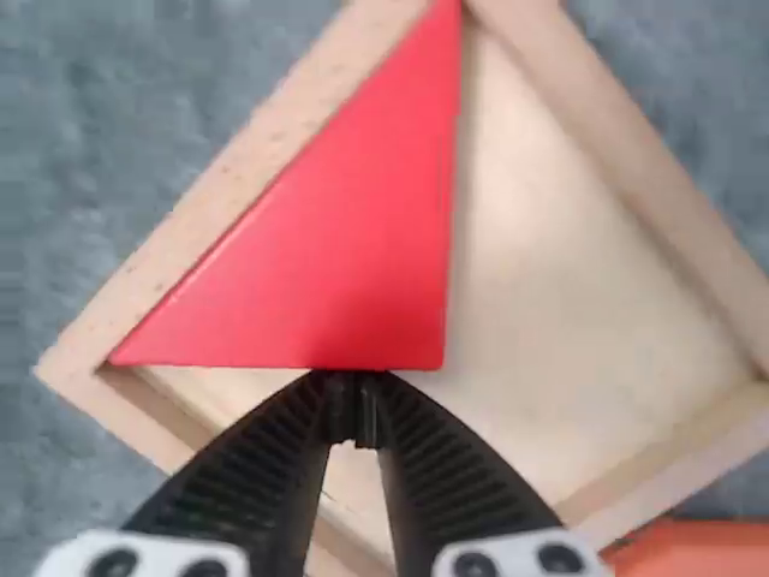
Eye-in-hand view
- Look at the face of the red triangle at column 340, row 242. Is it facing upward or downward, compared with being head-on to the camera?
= Downward
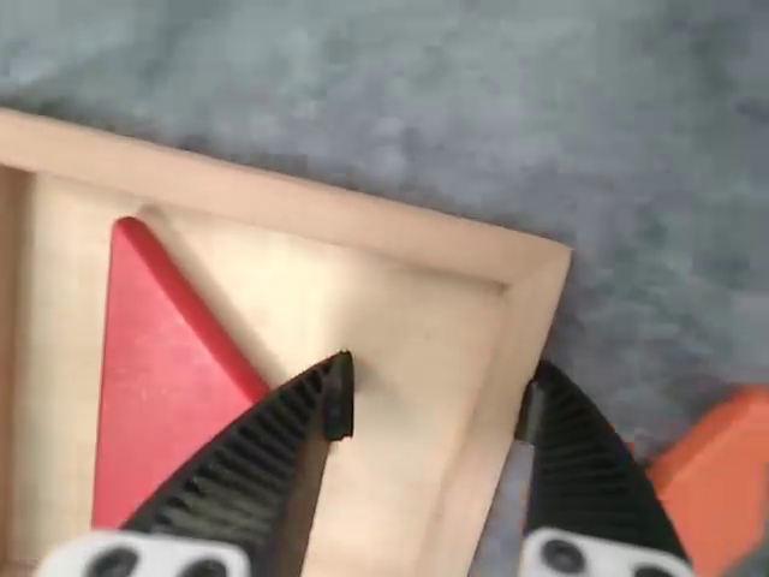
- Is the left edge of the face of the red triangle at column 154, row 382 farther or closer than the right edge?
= Farther
